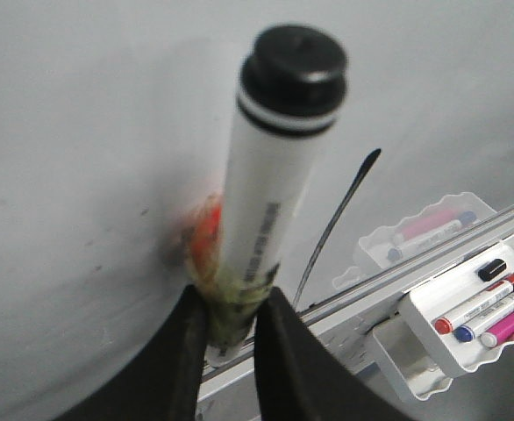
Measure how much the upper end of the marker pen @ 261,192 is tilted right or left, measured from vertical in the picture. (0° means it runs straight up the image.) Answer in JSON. {"direction": "right", "degrees": 13}
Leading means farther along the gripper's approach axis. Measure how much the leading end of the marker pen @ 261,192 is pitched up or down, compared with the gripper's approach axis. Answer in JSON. {"direction": "down", "degrees": 63}
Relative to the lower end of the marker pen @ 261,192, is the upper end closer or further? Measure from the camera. closer
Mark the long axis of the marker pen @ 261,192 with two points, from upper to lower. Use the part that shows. 300,26 and 223,356
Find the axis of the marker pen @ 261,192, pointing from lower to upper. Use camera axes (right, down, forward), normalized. (0.15, -0.64, -0.76)
